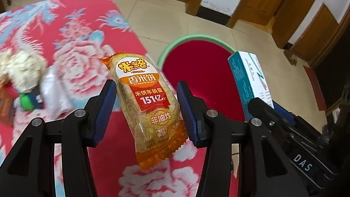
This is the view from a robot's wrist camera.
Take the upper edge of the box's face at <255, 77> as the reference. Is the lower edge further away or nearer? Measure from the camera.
Nearer.
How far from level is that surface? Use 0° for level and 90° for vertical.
14 deg.
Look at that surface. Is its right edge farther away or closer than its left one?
Farther away.
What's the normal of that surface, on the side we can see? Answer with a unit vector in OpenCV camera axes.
[0.51, -0.27, -0.82]
